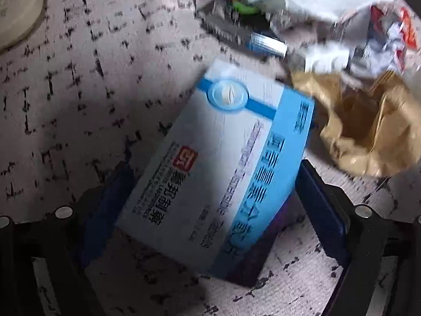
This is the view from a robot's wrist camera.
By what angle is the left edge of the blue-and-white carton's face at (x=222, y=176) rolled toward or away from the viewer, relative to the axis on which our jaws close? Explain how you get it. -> Normal (right, down, forward): (0.10, -0.28, -0.95)
Line between the fingertips: (1.00, 0.00, 0.01)
Result: 5° toward
